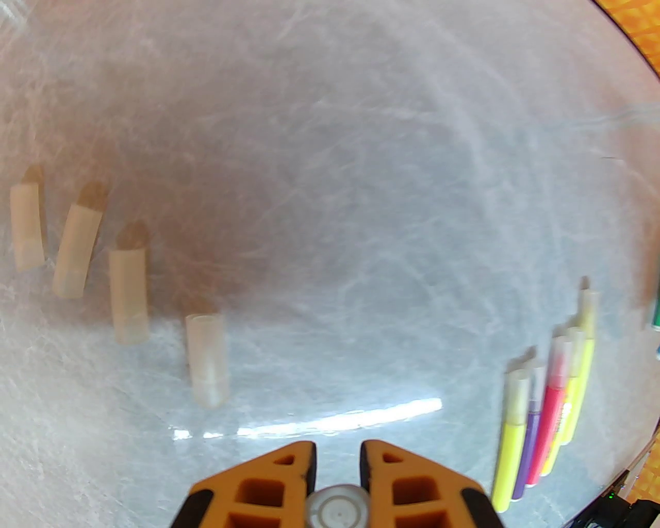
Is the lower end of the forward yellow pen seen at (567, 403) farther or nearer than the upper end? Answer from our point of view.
farther
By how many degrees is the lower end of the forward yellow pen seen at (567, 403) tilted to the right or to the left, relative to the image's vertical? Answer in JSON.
{"direction": "left", "degrees": 13}
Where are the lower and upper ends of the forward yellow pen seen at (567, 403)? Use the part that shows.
(545, 476) and (581, 327)
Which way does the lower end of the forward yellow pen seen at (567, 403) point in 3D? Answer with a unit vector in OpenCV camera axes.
(0.08, 0.99, 0.12)
